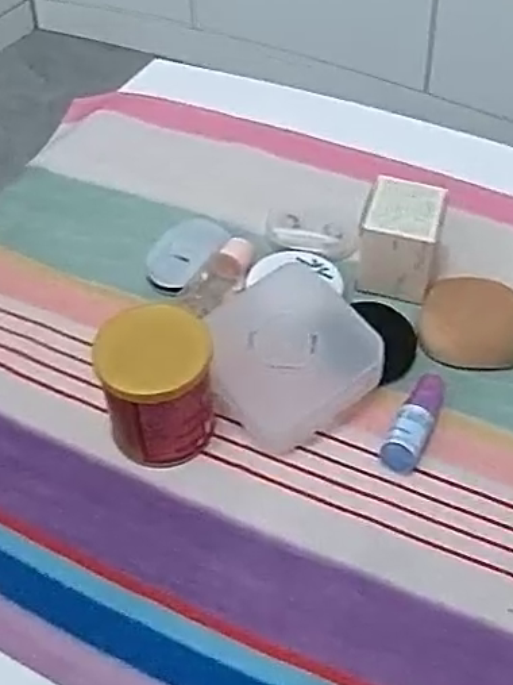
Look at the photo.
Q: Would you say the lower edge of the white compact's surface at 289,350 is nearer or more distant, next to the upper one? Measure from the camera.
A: Nearer.
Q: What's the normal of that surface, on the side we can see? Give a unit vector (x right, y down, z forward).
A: x=-0.11, y=-0.49, z=-0.86
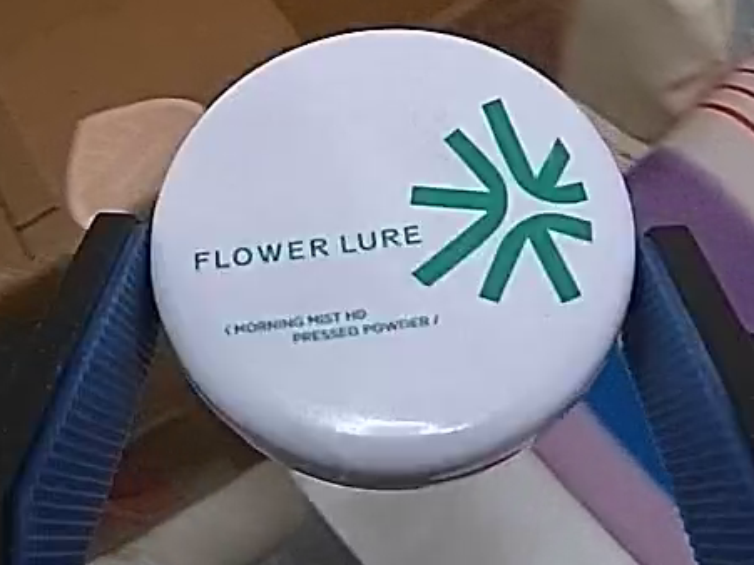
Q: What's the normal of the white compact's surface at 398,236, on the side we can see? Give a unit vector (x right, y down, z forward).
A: x=-0.04, y=-0.34, z=-0.94
